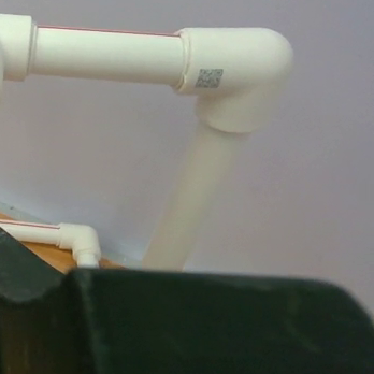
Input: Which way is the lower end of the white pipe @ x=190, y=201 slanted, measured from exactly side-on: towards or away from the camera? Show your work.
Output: Ends: lower x=159, y=273; upper x=222, y=126
Axis, upper to lower (right, down, forward): (-0.29, 0.77, 0.58)
Result: away from the camera
